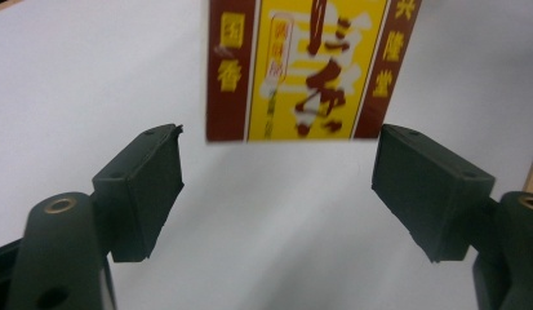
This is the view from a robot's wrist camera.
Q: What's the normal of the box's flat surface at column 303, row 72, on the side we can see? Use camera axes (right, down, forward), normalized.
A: (0.15, 0.41, -0.90)
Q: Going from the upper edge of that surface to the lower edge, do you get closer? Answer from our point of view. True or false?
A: False.
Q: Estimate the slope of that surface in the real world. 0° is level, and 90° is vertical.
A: 59 degrees.
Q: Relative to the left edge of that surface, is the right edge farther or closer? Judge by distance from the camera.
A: Farther.
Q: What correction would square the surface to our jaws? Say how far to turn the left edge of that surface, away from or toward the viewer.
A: Turn it away from the viewer by 7 degrees.
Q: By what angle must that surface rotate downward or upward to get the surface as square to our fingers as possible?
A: Turn it up by 7 degrees.
